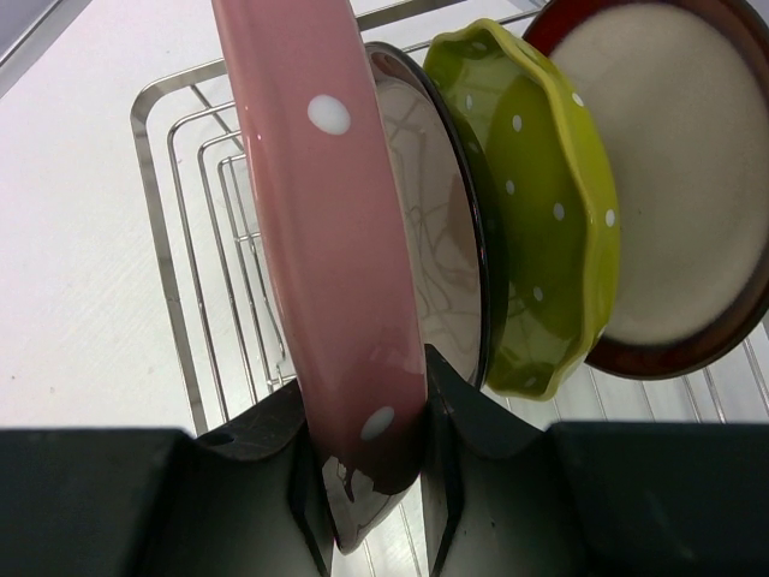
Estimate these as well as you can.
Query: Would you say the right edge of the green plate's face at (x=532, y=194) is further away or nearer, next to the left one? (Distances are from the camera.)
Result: nearer
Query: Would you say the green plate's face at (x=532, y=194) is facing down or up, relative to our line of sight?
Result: down
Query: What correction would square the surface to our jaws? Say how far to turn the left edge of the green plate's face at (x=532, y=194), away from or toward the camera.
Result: turn it 71 deg toward the camera
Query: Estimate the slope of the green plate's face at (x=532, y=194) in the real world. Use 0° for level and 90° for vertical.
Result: 72 deg
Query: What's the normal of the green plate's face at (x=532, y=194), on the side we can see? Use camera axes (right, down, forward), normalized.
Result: (-0.95, 0.20, -0.24)
